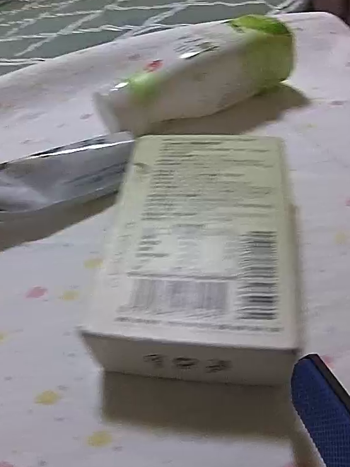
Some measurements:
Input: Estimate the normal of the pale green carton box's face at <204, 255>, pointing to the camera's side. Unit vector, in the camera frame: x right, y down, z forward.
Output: (-0.07, -0.68, -0.73)
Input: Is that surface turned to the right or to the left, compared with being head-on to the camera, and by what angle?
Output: to the left by 1 degree
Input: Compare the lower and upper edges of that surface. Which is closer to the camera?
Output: the lower edge
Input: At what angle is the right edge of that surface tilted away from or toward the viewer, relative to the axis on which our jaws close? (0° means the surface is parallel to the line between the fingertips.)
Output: toward the viewer by 10 degrees
